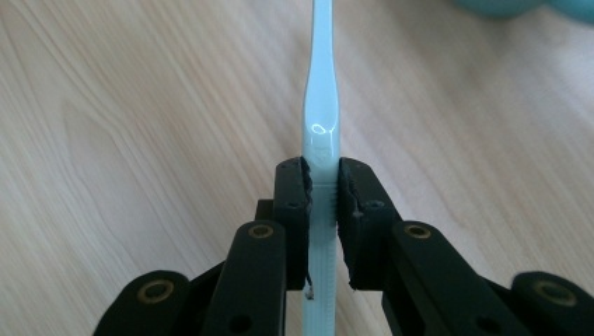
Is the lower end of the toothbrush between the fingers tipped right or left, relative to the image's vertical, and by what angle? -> 0 deg
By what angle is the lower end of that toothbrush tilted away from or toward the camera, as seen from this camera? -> Away from the camera by 6 deg
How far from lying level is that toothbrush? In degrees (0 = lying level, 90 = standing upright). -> 6 deg
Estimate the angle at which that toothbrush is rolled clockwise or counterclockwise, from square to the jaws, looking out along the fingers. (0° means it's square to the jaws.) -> Counterclockwise by 1 deg
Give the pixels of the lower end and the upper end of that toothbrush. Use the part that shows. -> (323, 335) and (321, 0)
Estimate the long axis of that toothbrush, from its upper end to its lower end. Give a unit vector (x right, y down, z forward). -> (0.01, 1.00, 0.07)
